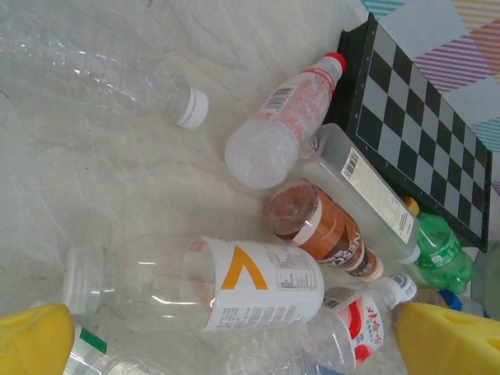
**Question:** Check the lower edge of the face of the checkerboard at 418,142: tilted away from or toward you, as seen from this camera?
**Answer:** toward

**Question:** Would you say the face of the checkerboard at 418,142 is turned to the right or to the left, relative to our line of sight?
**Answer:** right

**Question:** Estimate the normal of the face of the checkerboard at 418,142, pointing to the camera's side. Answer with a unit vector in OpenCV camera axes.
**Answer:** (0.59, -0.13, -0.80)

